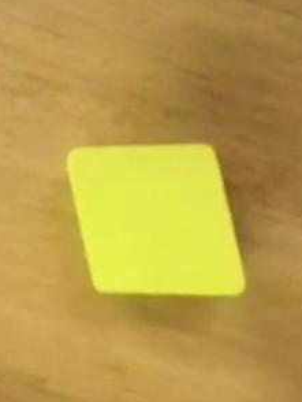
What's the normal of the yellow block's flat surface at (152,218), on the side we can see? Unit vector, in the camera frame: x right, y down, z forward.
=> x=-0.04, y=0.05, z=-1.00
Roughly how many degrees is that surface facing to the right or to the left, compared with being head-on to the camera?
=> Left by 2°.
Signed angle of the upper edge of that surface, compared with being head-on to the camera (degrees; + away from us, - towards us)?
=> -4
